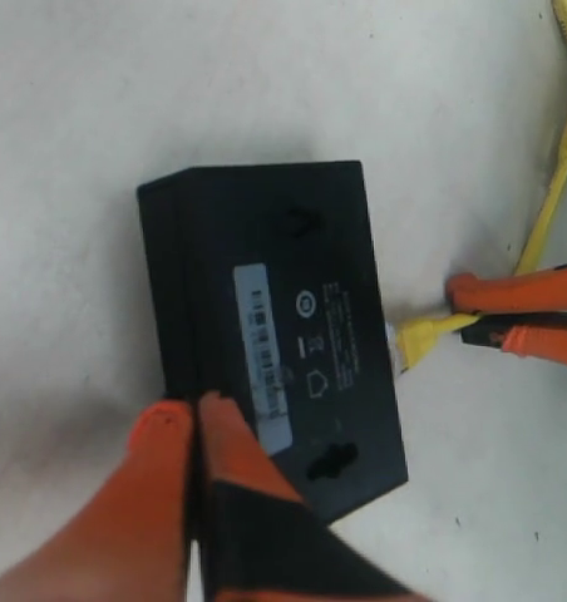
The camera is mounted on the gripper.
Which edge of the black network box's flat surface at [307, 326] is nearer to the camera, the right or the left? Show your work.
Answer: Normal (right, down, forward): (0.70, -0.06, -0.71)
Result: left
